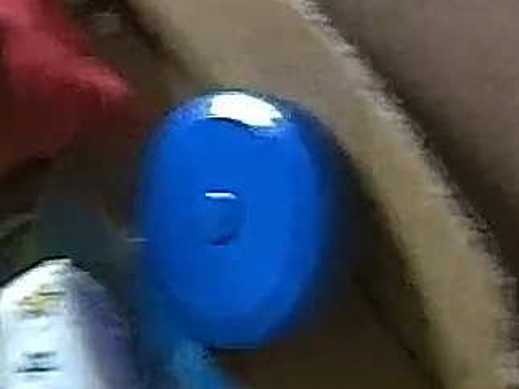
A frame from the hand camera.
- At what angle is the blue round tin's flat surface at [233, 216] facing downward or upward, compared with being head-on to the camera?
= Up by 6°
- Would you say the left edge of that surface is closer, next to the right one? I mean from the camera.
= No
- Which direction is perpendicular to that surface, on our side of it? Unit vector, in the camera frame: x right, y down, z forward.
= x=-0.62, y=-0.10, z=-0.78
